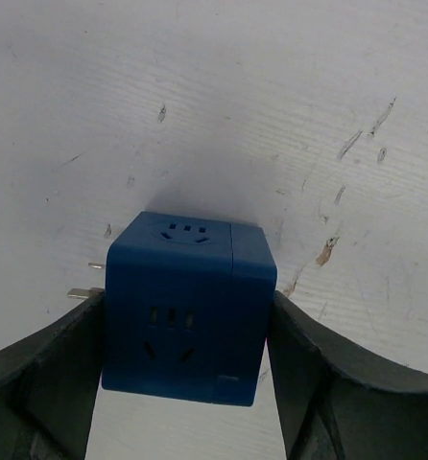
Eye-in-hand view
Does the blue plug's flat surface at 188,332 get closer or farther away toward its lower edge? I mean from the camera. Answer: Farther away
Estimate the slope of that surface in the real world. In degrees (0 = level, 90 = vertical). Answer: 5 deg
